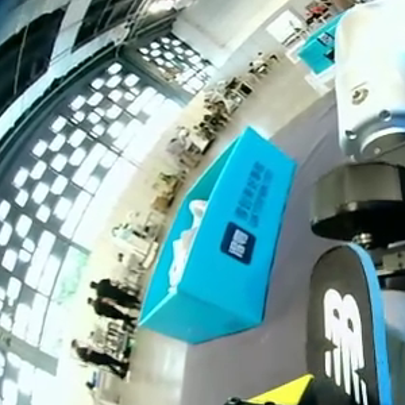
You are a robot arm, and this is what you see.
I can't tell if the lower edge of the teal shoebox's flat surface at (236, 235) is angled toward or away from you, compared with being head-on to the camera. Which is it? Toward me.
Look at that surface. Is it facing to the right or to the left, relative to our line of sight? To the right.
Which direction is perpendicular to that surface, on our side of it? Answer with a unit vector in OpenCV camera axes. [0.42, -0.46, -0.79]
